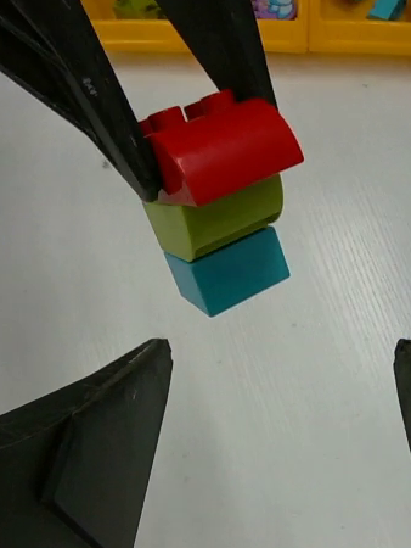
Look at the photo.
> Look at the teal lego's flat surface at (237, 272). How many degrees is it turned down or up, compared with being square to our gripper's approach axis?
up by 31°
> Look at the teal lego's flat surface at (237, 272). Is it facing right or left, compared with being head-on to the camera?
right
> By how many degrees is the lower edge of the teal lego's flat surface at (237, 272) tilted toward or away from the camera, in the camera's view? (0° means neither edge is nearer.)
away from the camera by 16°
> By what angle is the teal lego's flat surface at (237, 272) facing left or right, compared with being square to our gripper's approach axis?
right by 28°
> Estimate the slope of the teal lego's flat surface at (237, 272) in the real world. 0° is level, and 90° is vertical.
46°
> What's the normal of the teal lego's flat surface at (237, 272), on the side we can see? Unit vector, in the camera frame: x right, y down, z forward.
(0.26, 0.26, -0.93)
